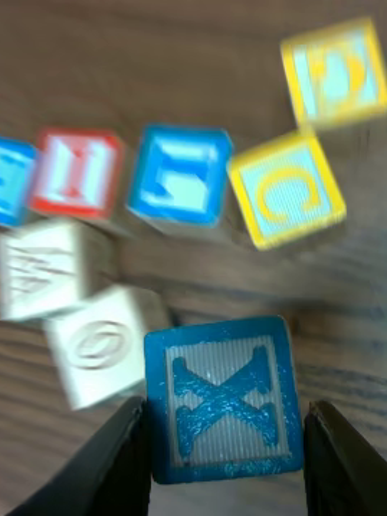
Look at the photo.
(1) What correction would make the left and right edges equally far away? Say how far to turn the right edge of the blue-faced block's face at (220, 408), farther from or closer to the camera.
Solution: Turn it 5° farther from the camera
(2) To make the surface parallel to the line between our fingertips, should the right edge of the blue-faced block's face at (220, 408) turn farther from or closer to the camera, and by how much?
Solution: Turn it 4° farther from the camera
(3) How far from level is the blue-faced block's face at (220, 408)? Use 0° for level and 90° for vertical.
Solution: 13°
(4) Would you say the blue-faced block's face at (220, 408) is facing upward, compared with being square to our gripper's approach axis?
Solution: Yes
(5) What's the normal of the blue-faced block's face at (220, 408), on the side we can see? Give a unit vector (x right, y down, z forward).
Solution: (-0.14, -0.35, -0.93)
